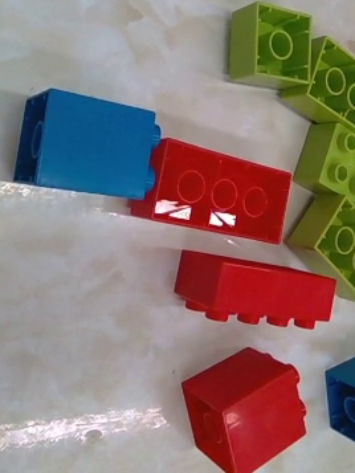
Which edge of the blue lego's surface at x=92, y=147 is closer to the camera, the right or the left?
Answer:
left
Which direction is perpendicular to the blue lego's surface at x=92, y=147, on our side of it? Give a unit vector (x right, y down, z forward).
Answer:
(0.48, 0.09, -0.87)
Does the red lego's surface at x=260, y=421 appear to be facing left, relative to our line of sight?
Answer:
no
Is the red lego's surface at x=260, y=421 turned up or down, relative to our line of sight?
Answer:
down
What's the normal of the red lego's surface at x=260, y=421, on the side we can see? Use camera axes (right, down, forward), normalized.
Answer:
(0.49, 0.10, -0.87)
